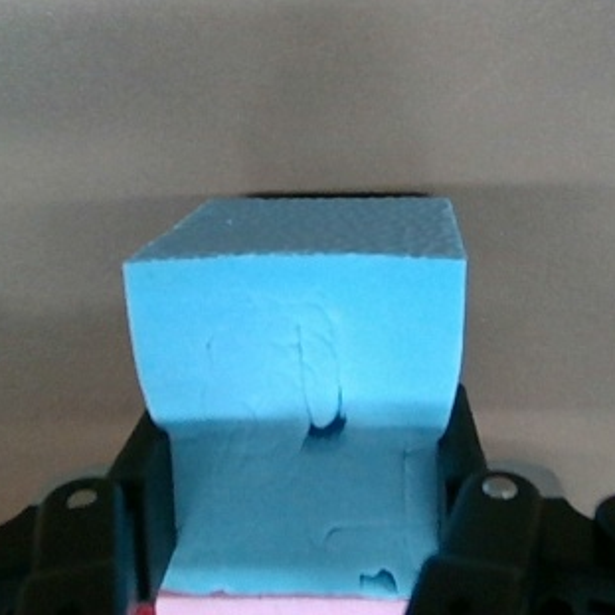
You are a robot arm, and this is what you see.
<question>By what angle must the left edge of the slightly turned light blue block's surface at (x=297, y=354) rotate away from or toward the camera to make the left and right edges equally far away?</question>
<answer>Turn it toward the camera by 7°.</answer>
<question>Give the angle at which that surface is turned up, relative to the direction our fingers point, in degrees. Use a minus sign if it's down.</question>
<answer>-4</answer>
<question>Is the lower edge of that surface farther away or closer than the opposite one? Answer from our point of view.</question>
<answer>Farther away.</answer>
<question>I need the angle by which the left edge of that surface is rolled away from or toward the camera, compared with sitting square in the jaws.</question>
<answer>Away by 3°.</answer>
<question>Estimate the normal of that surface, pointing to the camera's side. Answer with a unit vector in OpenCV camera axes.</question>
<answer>[-0.10, 0.38, -0.92]</answer>
